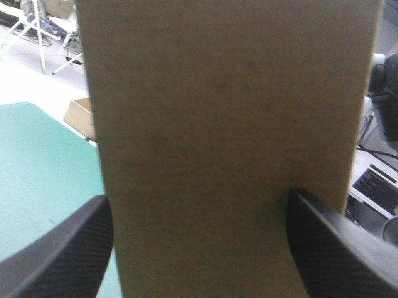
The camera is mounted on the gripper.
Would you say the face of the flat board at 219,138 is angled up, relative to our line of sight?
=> Nope.
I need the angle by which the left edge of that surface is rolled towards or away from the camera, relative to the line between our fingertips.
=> 1° towards the camera.
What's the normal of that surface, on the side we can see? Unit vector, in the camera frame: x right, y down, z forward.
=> [0.03, 0.35, -0.94]
